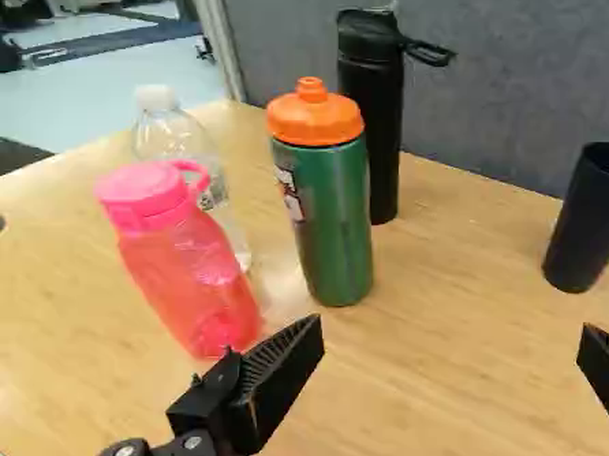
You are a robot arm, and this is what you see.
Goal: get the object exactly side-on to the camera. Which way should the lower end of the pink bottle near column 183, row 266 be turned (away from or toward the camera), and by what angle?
turn it 35° toward the camera
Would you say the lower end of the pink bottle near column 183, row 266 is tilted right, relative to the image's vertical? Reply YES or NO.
YES
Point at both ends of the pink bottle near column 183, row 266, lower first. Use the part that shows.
column 231, row 356 and column 131, row 164
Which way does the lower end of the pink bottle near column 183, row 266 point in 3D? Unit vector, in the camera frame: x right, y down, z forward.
(0.16, 0.84, 0.52)
